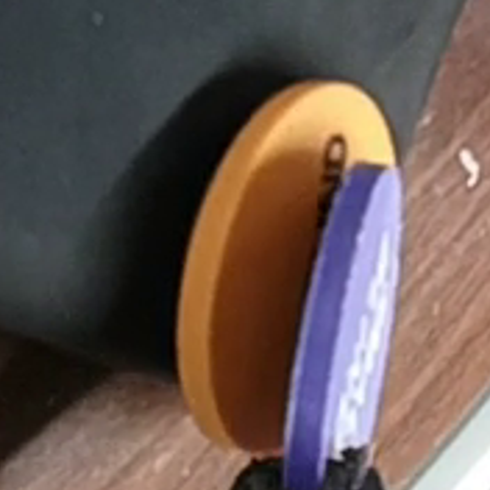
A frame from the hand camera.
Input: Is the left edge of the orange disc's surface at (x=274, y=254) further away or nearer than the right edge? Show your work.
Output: Normal (right, down, forward): (0.74, 0.19, -0.64)
Result: nearer
